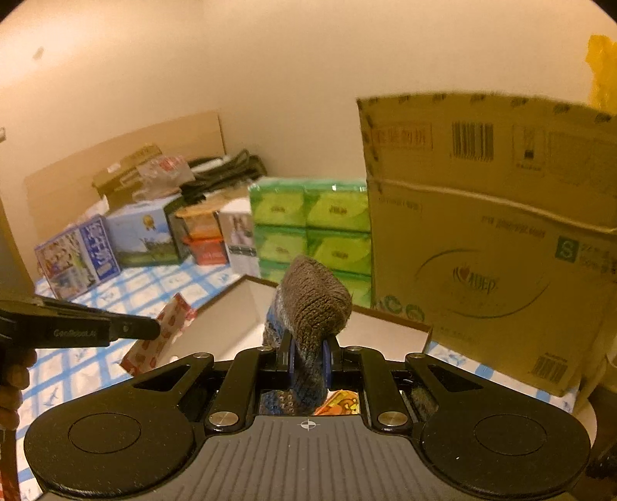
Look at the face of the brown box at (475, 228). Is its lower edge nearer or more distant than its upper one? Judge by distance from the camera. more distant
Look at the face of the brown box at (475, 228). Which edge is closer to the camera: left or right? right
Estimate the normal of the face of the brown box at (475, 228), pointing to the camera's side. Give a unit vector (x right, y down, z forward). x=-0.75, y=0.39, z=-0.54
